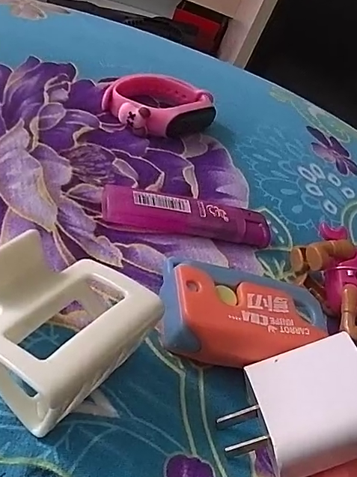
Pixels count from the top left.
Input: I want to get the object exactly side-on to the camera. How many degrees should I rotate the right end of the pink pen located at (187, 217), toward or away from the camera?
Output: turn it 22 degrees toward the camera
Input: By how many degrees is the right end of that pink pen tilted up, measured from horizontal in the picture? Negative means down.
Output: -8
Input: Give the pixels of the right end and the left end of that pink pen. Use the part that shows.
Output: (272, 232) and (101, 207)
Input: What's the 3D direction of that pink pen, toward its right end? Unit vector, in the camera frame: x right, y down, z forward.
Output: (0.93, 0.10, 0.35)
